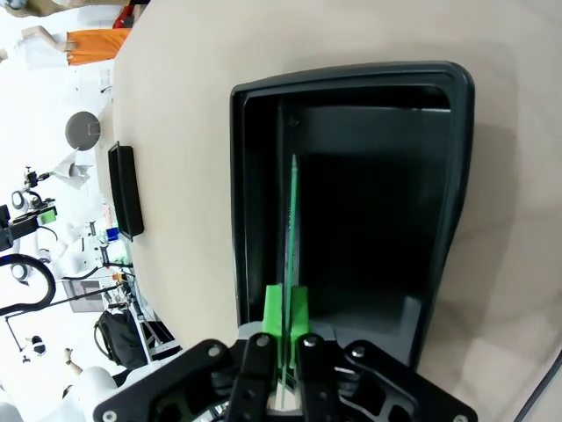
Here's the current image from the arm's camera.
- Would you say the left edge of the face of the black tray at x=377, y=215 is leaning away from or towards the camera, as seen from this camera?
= away
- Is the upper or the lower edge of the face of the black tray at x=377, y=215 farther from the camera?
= lower
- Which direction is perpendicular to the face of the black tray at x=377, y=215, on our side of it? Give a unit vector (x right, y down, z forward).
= [-0.77, 0.18, -0.61]
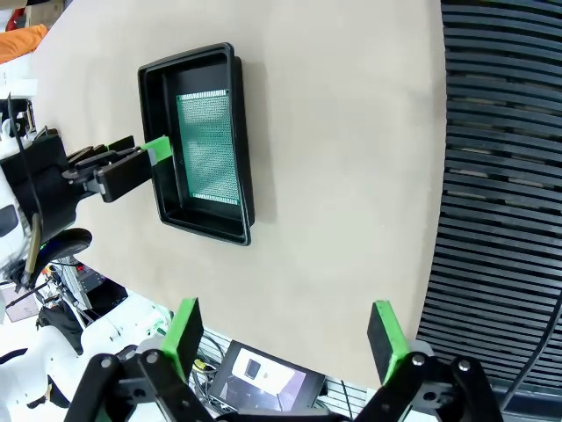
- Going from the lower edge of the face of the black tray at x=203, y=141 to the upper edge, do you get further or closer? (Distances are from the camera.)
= closer
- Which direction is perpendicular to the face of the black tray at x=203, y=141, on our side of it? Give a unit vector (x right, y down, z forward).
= [-0.51, 0.36, -0.78]
